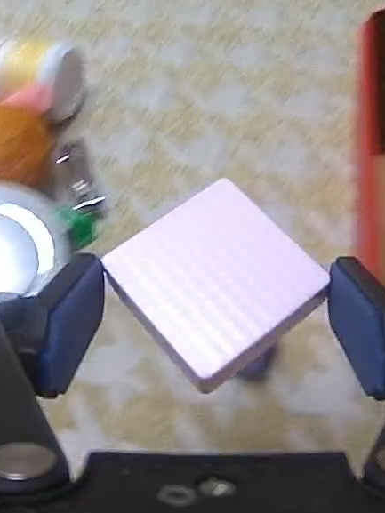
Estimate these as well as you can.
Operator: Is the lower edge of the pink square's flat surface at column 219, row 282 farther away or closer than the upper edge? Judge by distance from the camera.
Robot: Closer
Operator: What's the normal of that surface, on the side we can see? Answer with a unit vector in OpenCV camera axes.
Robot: [-0.06, -0.54, -0.84]
